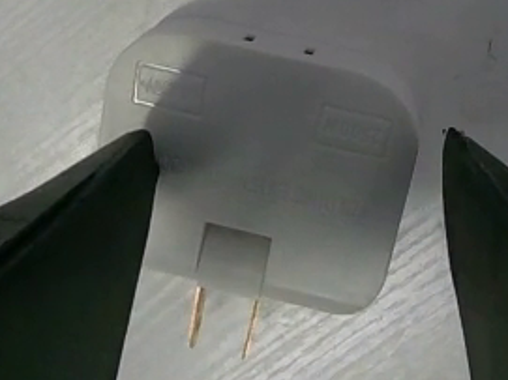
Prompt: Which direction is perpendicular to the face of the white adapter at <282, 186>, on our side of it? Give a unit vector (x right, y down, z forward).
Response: [-0.16, 0.37, -0.92]

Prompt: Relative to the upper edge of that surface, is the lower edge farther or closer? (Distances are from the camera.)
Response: Farther.

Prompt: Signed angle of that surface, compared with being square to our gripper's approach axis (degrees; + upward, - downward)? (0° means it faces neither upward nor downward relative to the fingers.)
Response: 38

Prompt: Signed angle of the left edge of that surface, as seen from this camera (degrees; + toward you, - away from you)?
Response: -7

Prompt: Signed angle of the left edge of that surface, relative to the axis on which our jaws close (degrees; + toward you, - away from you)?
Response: -3

